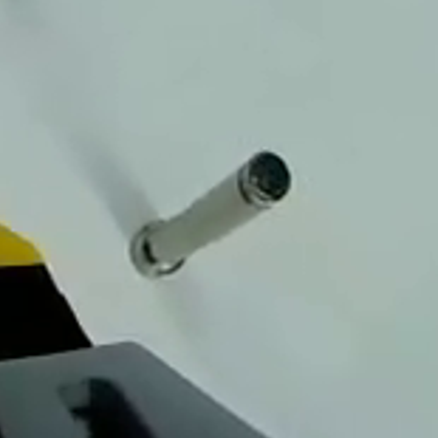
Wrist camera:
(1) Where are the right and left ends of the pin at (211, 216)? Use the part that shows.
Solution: (287, 165) and (131, 262)
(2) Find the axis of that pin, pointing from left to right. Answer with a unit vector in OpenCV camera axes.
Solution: (0.48, -0.26, -0.84)
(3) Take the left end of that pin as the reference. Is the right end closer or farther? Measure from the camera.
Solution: closer
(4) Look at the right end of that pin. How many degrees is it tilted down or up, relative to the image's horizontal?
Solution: 32° up
